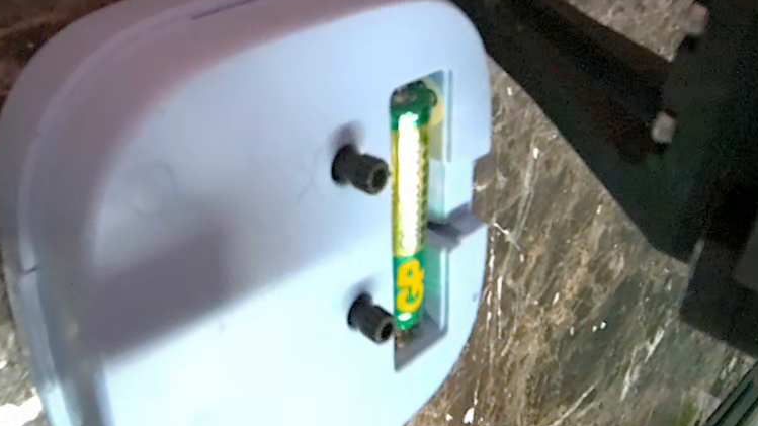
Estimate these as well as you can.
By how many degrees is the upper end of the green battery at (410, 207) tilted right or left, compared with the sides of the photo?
1° right
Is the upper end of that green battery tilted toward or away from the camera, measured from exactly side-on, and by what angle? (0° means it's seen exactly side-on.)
29° toward
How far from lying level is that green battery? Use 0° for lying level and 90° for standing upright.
0°
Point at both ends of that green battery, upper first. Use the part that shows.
(411, 80) and (409, 341)
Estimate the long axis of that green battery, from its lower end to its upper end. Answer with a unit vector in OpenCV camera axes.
[0.00, -0.87, -0.48]
